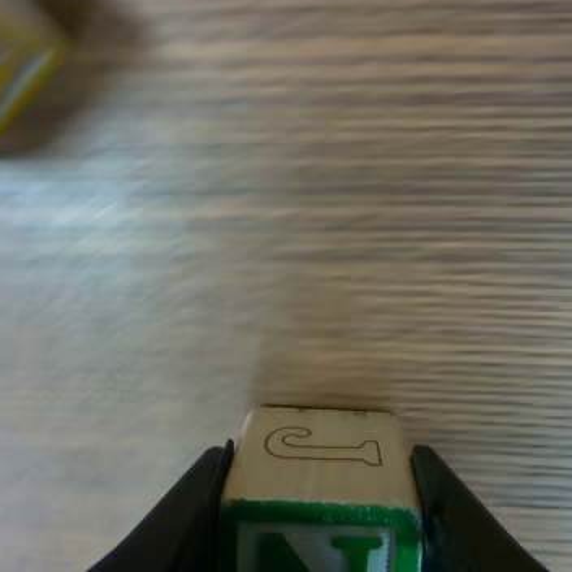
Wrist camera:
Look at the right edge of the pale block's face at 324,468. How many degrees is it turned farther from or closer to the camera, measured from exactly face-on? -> farther by 4 degrees
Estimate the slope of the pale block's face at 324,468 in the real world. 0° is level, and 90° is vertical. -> 90 degrees
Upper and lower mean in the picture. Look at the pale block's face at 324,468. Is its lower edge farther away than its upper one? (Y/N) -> N
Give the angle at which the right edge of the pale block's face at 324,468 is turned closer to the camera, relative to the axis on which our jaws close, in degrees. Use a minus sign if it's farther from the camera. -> -2
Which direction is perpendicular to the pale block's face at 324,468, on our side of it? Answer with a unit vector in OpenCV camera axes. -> (0.02, -0.98, -0.21)
